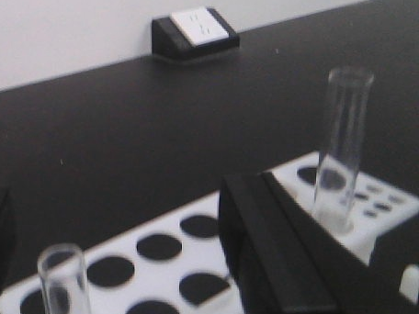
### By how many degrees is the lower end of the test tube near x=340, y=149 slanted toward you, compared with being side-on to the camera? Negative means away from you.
-29

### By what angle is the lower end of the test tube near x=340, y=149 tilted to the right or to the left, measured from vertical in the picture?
8° left

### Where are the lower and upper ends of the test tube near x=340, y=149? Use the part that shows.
x=329, y=232 and x=352, y=66

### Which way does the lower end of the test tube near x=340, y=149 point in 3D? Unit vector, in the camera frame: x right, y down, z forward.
(-0.02, 0.86, 0.51)

